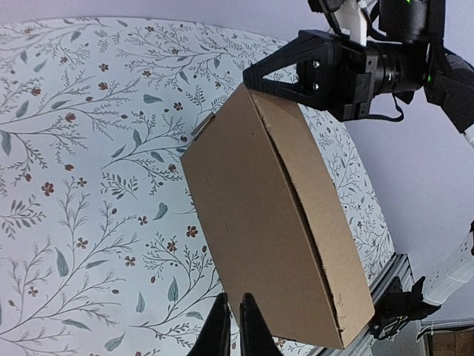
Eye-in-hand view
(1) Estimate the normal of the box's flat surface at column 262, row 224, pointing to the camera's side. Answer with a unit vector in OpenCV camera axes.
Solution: x=-0.79, y=0.18, z=-0.59
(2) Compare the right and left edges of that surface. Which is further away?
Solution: left
